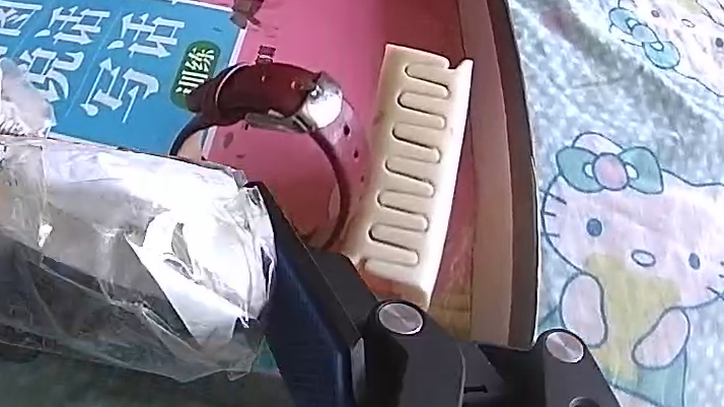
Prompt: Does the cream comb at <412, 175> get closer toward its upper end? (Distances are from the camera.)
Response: no

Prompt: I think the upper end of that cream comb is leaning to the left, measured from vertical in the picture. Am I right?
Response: no

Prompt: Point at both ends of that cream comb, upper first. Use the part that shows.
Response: <431, 47> and <382, 301>

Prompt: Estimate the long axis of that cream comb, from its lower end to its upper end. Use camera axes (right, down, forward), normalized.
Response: (0.21, -0.88, 0.42)

